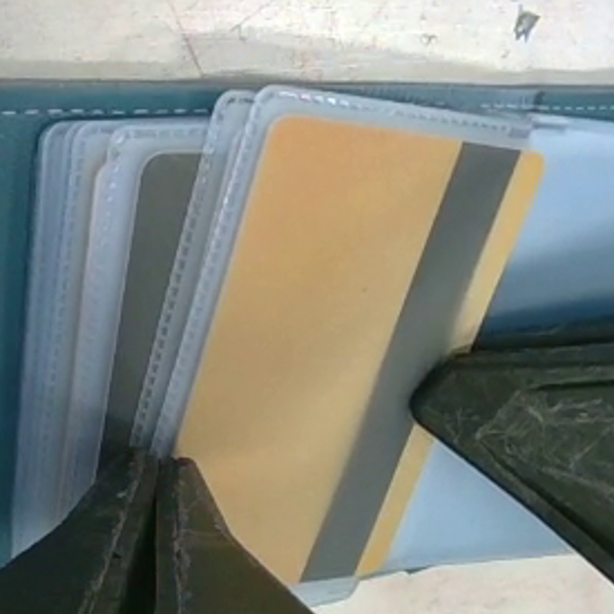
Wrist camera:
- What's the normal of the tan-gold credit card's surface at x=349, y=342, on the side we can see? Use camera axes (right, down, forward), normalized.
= (0.50, 0.43, -0.75)
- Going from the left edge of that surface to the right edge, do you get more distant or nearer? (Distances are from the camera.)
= More distant
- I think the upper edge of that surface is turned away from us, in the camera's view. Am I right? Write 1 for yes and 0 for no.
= 0
